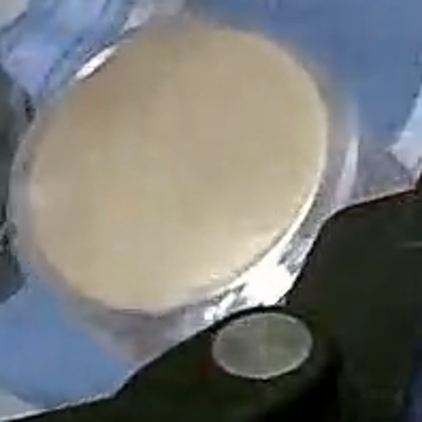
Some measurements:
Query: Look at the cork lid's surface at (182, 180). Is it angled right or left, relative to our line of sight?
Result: left
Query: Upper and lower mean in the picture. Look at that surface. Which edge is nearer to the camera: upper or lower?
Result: lower
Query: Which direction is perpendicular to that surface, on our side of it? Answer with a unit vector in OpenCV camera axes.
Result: (-0.39, -0.47, -0.79)
